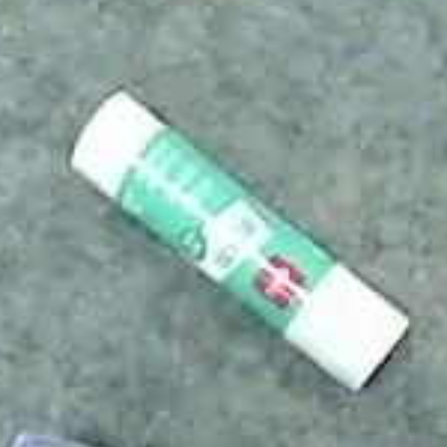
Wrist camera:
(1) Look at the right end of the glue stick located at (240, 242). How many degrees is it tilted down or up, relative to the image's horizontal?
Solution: down by 38 degrees
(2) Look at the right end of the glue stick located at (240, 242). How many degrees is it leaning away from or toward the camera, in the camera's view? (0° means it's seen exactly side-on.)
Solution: toward by 9 degrees
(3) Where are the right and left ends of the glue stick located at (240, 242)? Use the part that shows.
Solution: (386, 357) and (87, 121)
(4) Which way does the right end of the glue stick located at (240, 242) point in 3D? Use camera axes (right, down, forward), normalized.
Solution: (0.79, 0.59, -0.17)
